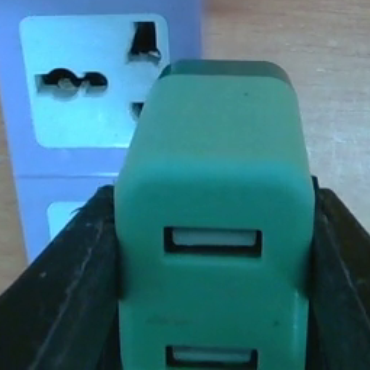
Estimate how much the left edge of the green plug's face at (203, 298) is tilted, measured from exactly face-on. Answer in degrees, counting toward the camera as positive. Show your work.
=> Normal (right, down, forward): x=-0.10, y=0.37, z=-0.92
Result: -5
